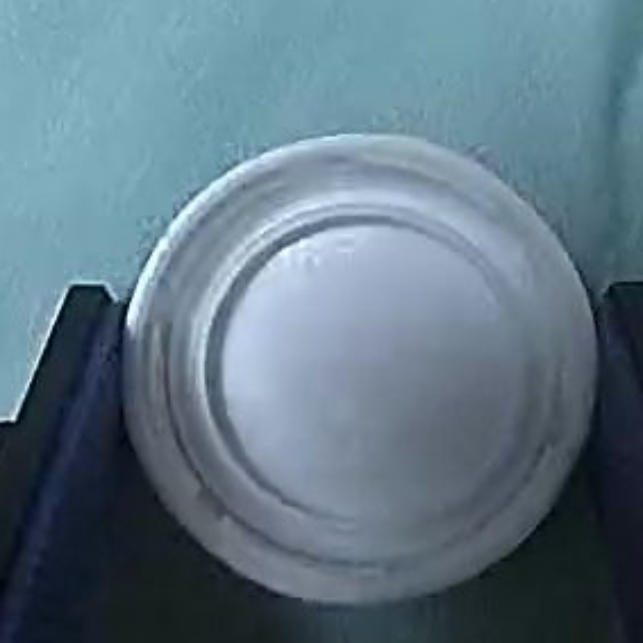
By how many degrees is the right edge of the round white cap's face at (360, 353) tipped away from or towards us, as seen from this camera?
6 degrees away

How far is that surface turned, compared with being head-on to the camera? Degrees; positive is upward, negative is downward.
1

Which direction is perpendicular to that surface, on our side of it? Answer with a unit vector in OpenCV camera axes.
[0.08, -0.05, -1.00]

